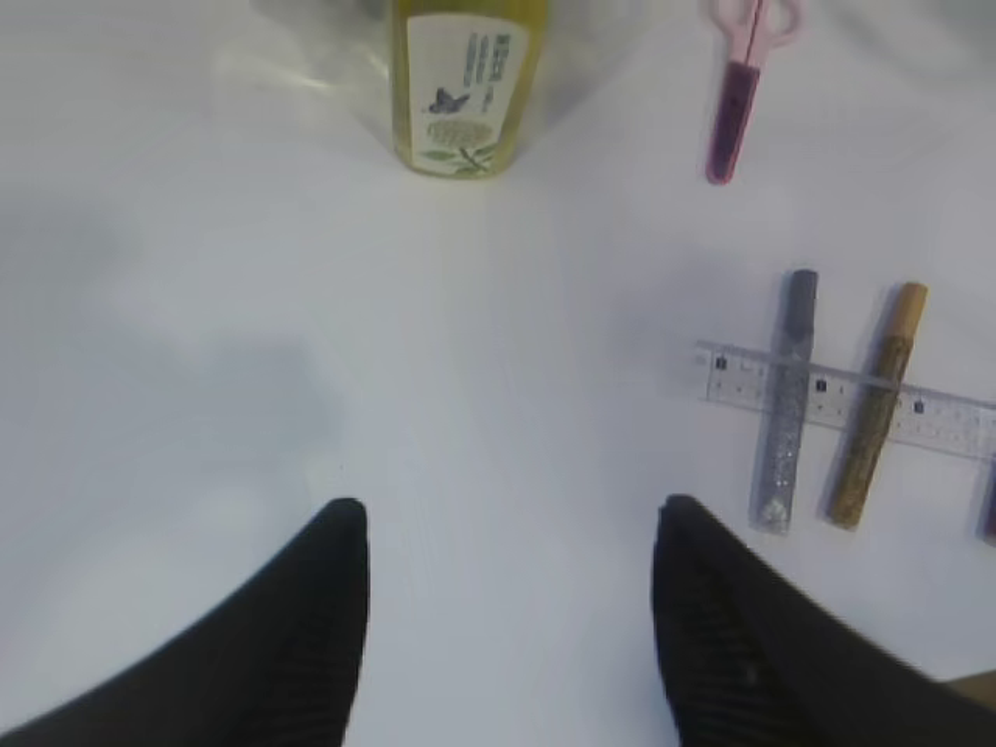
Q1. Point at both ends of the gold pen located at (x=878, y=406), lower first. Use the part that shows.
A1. (x=839, y=526) and (x=918, y=283)

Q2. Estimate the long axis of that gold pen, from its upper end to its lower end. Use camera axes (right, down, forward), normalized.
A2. (-0.41, 0.89, -0.20)

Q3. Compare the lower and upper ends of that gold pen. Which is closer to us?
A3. The lower end.

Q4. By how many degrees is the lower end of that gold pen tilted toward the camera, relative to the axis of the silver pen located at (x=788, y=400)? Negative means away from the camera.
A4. 4

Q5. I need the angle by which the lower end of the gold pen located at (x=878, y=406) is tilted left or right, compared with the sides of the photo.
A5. 18° left.

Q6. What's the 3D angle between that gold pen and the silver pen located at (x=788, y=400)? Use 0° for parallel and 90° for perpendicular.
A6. 11°.

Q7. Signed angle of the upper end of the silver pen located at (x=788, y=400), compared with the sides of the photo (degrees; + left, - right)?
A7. -8

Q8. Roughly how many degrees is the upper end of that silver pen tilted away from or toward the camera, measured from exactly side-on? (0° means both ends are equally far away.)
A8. 15° away from the camera.

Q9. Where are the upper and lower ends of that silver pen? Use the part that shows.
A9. (x=806, y=269) and (x=770, y=531)

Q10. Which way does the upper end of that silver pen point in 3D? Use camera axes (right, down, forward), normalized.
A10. (0.23, -0.95, 0.22)

